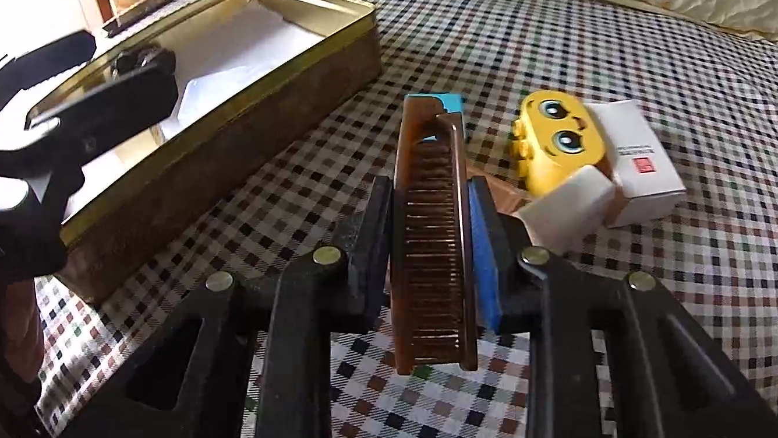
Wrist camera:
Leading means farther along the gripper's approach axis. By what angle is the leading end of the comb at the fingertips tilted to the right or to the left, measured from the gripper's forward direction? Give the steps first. Ends: upper (426, 93); lower (439, 374)
Axis, lower to upper (right, down, forward): [0.01, -0.95, 0.32]
Fingers: [0.09, -0.57, 0.82]
Result: To the left by 3 degrees
